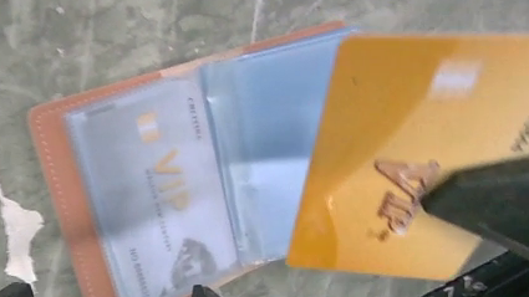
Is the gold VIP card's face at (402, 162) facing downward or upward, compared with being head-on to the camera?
Down
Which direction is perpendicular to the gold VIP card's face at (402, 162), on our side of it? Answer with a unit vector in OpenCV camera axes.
(-0.01, 0.54, -0.84)
